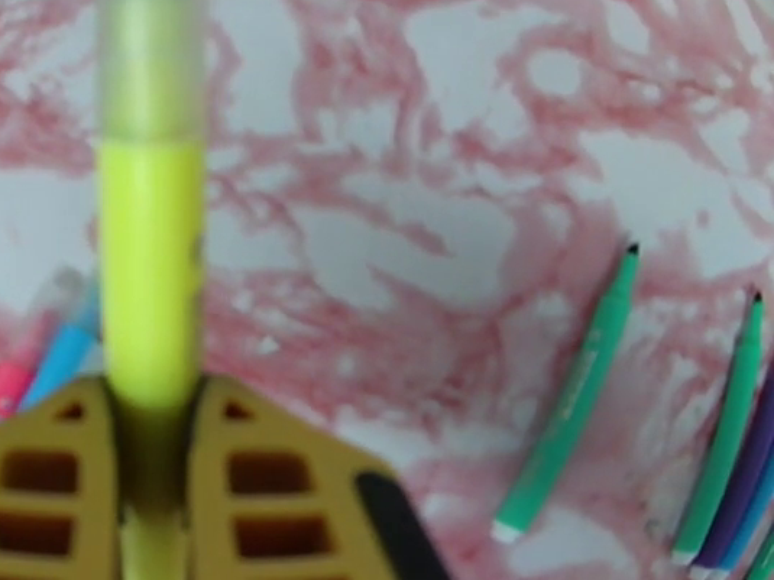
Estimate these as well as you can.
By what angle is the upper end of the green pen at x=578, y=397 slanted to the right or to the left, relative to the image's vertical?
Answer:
24 degrees right
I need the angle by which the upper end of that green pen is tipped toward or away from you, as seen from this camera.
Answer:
11 degrees away
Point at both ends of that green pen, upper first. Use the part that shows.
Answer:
x=634, y=243 and x=501, y=541
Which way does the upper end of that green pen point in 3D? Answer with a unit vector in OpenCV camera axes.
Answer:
(0.44, -0.87, 0.21)
